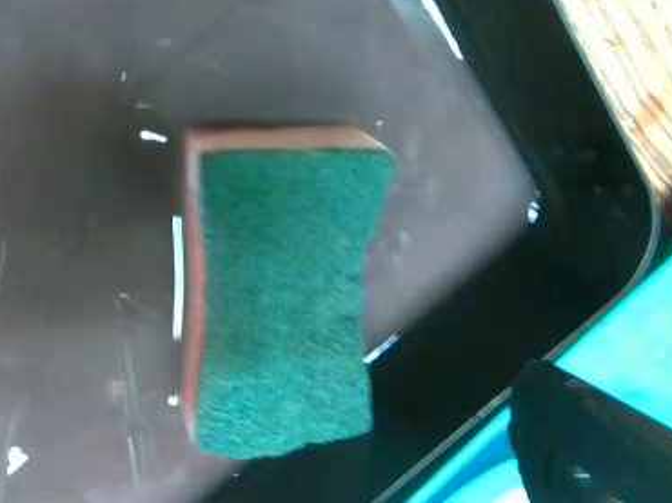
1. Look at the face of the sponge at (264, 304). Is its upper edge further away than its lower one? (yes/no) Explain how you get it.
Normal (right, down, forward): [0.33, 0.33, -0.88]
Result: no
